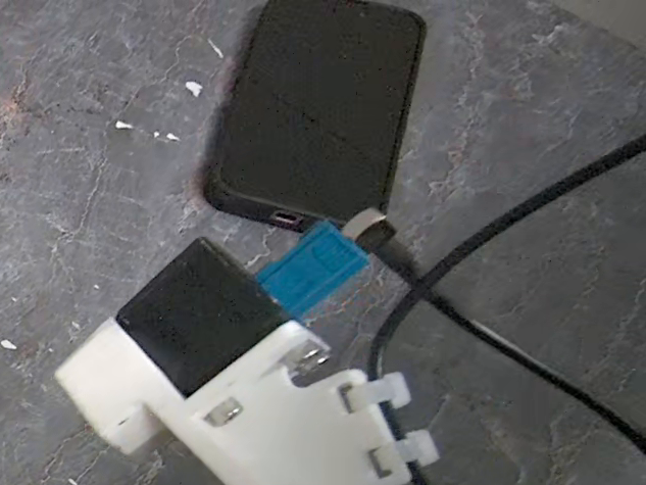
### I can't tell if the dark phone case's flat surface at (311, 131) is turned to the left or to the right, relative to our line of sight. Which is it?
To the right.

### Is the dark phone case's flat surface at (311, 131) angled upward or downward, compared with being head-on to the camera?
Upward.

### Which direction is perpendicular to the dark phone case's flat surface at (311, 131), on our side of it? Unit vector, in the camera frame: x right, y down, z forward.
[0.48, -0.66, -0.58]

